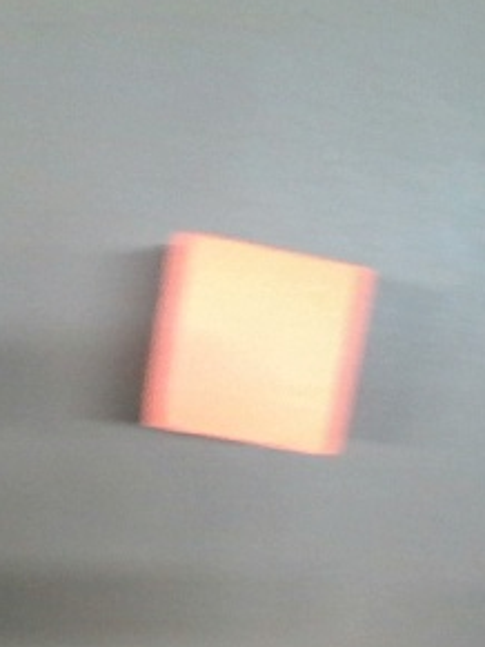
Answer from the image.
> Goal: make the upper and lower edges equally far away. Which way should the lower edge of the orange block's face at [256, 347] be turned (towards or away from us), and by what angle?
Turn it 3 degrees towards us.
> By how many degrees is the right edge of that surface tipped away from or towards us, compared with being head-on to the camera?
6 degrees away.
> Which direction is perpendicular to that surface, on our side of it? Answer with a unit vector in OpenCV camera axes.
x=0.08, y=0.02, z=-1.00
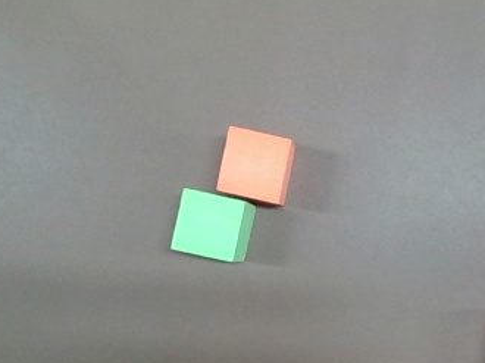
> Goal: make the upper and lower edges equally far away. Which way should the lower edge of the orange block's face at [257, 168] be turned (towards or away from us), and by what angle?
Turn it 4 degrees away from us.
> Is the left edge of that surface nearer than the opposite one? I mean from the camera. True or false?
False.
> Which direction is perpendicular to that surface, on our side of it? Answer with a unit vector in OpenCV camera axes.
x=-0.20, y=-0.04, z=-0.98
